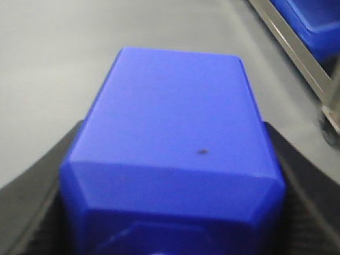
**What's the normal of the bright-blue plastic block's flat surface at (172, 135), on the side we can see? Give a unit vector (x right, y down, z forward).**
x=0.05, y=-0.79, z=-0.61

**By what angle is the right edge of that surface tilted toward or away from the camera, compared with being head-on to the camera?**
4° away.

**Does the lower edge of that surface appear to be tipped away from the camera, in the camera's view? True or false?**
False.

